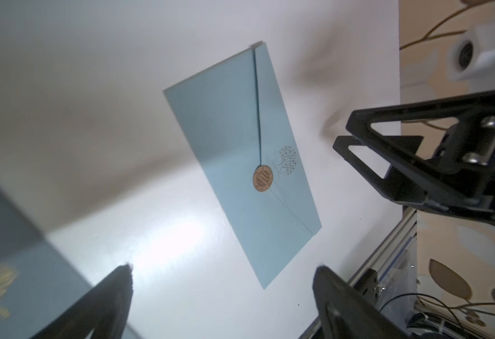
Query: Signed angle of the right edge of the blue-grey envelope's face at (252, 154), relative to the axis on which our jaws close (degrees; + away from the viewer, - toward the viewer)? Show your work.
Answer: Normal (right, down, forward): [0.58, 0.12, -0.80]
Line between the fingertips: [0.99, 0.00, 0.13]
Result: 29
